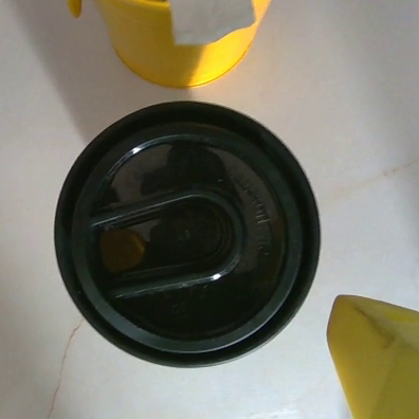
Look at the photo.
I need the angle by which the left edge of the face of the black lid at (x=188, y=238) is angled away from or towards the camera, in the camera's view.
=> 1° towards
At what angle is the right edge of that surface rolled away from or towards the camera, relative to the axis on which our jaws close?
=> 5° towards
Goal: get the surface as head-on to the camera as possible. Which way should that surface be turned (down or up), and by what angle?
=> Turn it 8° up
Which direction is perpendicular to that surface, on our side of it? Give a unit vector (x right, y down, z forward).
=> (0.06, 0.06, -1.00)
